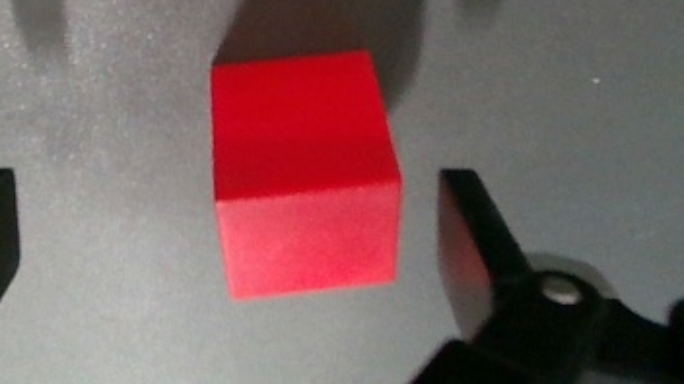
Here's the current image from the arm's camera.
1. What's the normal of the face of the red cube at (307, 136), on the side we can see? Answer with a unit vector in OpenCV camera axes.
(-0.02, -0.59, -0.81)
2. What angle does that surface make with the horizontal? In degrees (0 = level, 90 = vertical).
89°.
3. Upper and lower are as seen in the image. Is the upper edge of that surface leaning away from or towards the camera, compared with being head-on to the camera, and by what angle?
Away from the camera by 40°.
